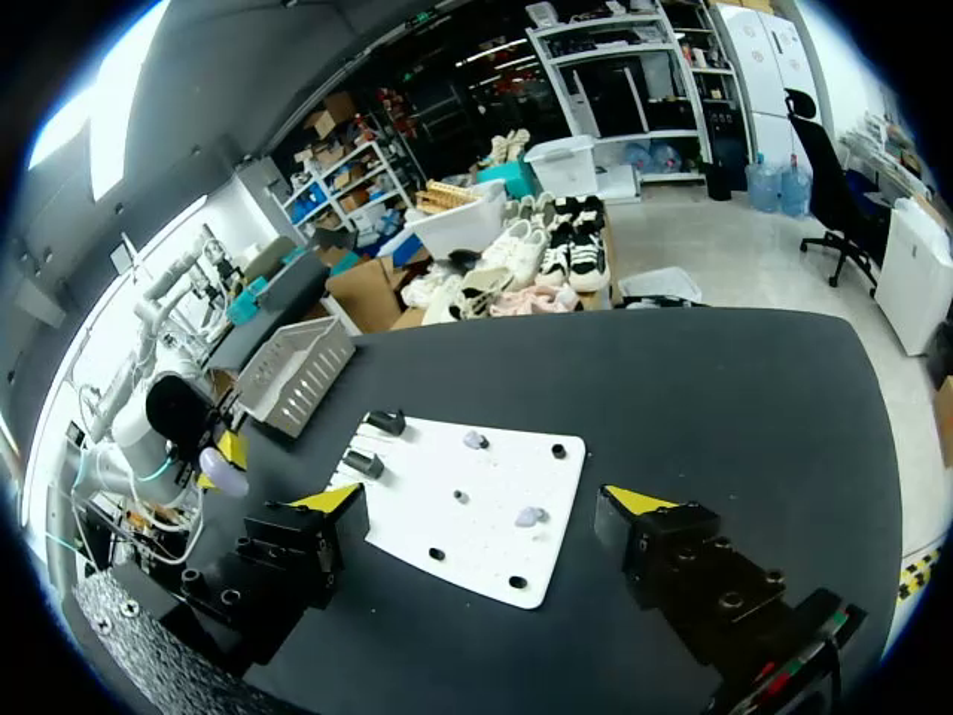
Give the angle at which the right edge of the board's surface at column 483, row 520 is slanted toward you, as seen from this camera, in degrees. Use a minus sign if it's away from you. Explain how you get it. Normal (right, down, forward): (-0.40, -0.66, -0.63)
Result: 24
